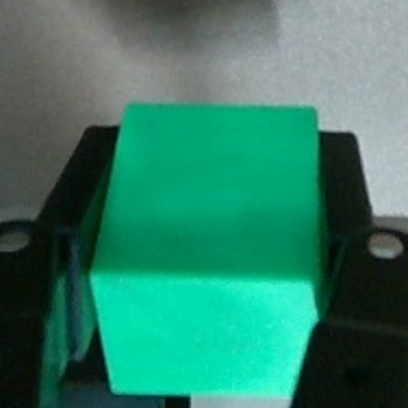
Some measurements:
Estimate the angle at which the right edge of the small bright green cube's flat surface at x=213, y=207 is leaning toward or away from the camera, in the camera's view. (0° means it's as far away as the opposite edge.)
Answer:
toward the camera by 2 degrees
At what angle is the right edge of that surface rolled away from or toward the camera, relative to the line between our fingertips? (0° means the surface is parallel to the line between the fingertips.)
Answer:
away from the camera by 2 degrees
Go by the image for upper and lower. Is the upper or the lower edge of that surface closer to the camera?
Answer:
the lower edge
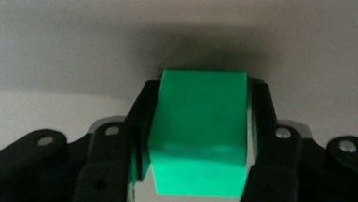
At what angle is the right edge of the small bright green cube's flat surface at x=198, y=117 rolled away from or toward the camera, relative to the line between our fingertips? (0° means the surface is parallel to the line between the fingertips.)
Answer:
away from the camera by 2 degrees
